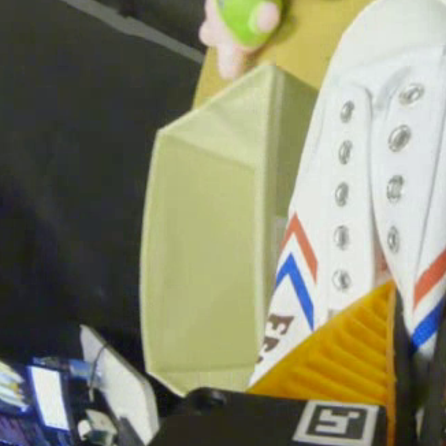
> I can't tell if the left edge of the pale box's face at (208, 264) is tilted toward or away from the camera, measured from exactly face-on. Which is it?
toward
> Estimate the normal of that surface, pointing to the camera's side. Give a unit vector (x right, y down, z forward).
[0.57, -0.12, -0.82]
